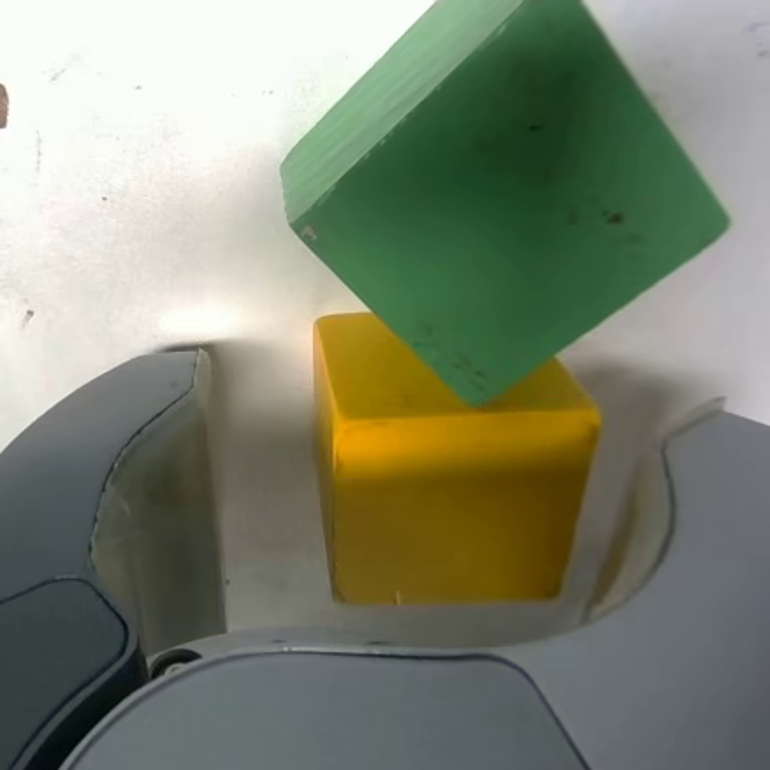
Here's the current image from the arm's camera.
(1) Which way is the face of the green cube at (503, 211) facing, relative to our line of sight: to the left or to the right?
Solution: right
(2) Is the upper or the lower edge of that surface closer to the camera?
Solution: upper
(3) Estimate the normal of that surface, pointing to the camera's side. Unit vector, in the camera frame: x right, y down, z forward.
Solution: (0.13, 0.48, -0.87)
